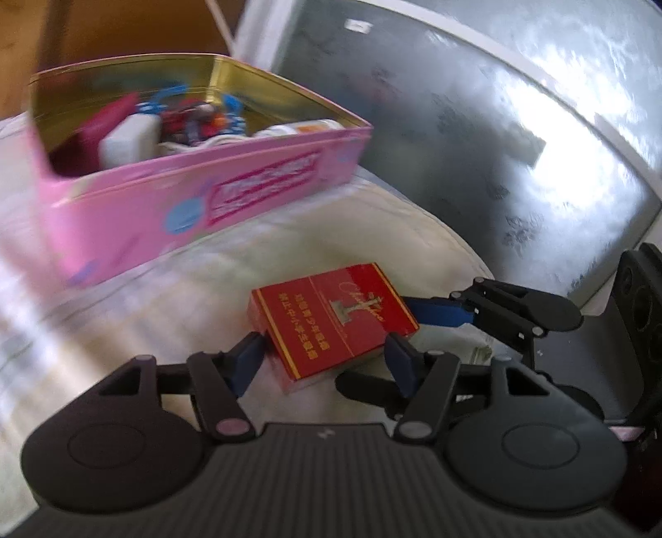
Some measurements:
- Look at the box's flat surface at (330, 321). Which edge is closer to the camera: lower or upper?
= Lower.
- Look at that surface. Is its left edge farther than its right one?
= No.
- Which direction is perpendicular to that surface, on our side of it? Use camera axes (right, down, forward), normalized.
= x=0.32, y=-0.63, z=-0.71
